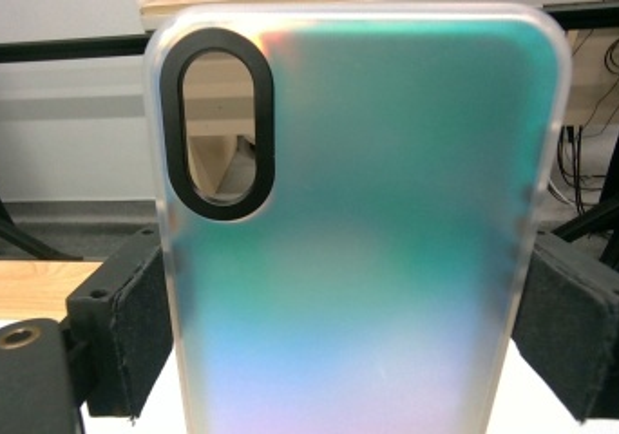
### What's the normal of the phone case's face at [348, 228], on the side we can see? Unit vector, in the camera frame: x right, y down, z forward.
(0.03, 0.38, -0.92)

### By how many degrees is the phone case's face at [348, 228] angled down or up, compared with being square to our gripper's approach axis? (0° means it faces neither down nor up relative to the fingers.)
down by 4 deg

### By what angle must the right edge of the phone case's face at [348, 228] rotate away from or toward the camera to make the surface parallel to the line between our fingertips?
0 deg

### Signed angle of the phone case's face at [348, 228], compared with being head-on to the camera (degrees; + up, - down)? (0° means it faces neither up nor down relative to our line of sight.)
-24

